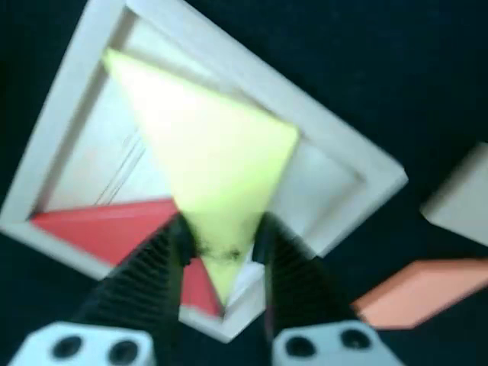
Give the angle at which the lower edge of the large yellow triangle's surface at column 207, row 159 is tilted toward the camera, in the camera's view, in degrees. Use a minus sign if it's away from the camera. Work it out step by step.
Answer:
Normal (right, down, forward): x=-0.03, y=0.49, z=-0.87
Result: -26
